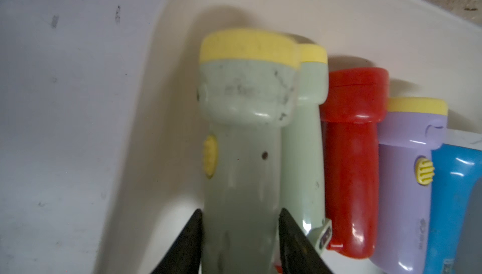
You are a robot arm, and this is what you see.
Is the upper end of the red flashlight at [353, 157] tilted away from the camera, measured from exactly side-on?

Nope

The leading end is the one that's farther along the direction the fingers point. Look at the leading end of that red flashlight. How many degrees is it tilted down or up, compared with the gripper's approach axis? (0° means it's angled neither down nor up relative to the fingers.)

65° up

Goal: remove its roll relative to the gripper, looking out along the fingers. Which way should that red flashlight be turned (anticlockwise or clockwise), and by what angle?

Turn it 1° anticlockwise

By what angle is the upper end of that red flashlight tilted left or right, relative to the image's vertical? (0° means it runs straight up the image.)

2° right

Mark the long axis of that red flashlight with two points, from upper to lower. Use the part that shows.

[355, 68] and [349, 257]

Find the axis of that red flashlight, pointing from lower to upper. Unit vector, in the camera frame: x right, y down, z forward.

x=0.01, y=-0.99, z=-0.13

